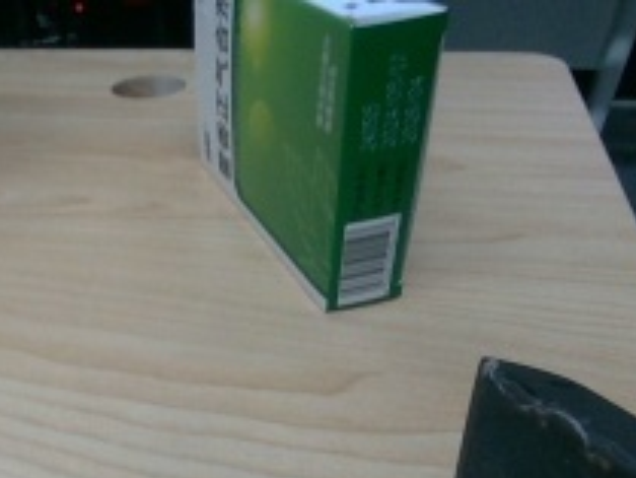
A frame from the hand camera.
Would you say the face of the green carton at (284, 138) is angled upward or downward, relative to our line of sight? Down
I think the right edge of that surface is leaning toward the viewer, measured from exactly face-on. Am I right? Yes
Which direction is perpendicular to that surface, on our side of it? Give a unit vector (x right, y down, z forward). x=-0.89, y=0.17, z=-0.43
